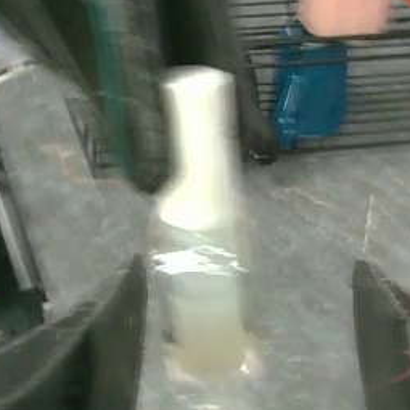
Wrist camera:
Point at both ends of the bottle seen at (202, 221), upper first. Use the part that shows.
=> (203, 68) and (201, 377)
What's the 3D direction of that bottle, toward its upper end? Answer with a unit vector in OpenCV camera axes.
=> (0.01, -0.98, -0.17)
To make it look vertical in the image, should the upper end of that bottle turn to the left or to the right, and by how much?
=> 0 degrees.
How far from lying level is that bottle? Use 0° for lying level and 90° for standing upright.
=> 43 degrees.
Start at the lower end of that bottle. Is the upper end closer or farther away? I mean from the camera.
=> Closer.
